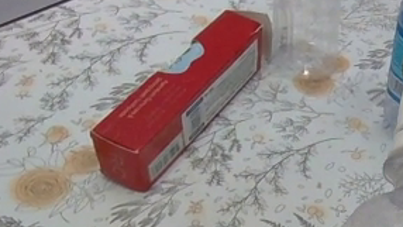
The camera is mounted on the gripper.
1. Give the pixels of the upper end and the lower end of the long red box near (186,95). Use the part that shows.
(264,14) and (108,176)
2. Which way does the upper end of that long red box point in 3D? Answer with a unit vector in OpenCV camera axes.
[0.56, -0.61, 0.57]
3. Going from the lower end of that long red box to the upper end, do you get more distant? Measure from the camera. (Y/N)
Y
